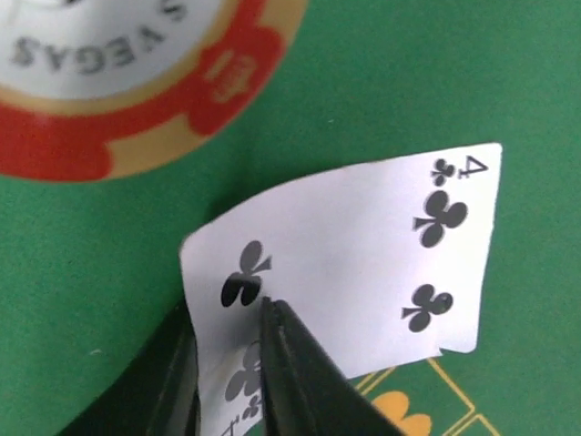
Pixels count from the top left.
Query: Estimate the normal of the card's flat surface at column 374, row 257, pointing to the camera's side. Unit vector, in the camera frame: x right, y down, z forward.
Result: x=0.42, y=0.42, z=-0.81
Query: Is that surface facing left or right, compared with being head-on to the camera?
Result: Right
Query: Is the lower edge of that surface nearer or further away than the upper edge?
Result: Further away
